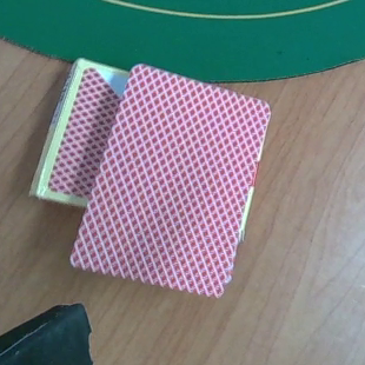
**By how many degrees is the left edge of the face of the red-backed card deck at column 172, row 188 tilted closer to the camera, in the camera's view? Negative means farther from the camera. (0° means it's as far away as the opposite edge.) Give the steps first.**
Normal (right, down, forward): (0.03, -0.09, -1.00)
Result: 0

